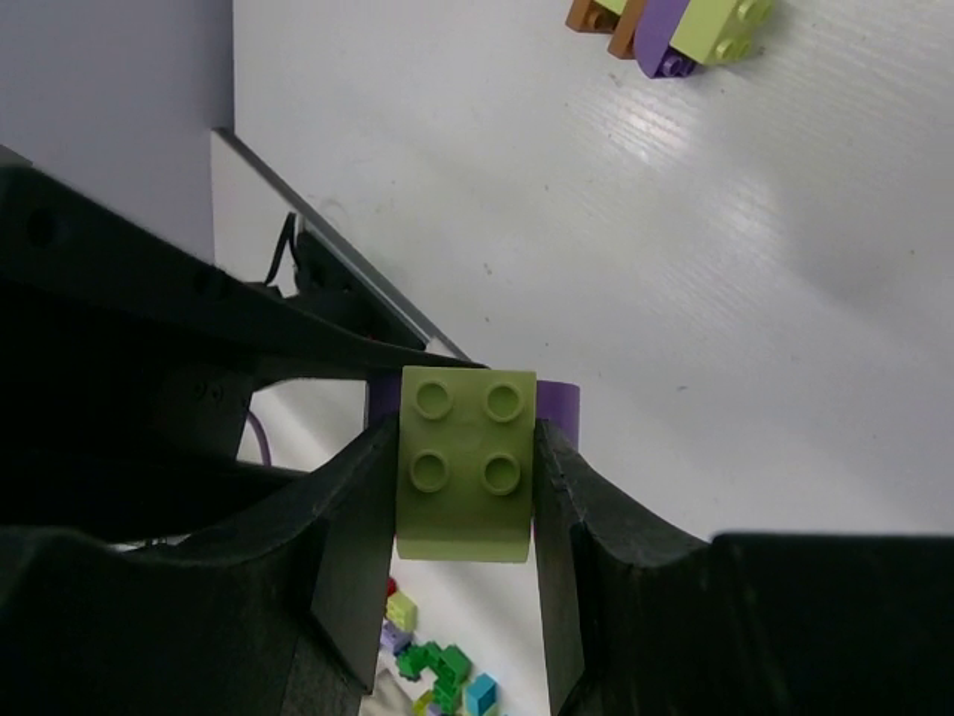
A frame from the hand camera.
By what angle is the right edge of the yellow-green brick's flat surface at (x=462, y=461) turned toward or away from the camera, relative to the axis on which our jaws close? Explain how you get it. Normal (right, down, forward): x=-0.03, y=-0.12, z=-0.99
Line between the fingertips: x=1.00, y=0.00, z=-0.03
Result: 0°
